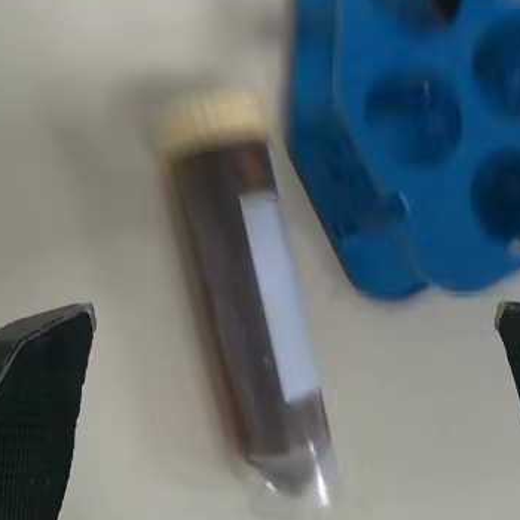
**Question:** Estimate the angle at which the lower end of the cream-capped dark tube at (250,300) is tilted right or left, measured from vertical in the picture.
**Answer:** 15 degrees right

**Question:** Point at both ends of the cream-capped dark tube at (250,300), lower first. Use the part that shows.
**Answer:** (306,512) and (196,96)

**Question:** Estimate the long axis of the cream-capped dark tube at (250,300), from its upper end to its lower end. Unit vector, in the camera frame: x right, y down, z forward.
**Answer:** [0.25, 0.97, 0.01]

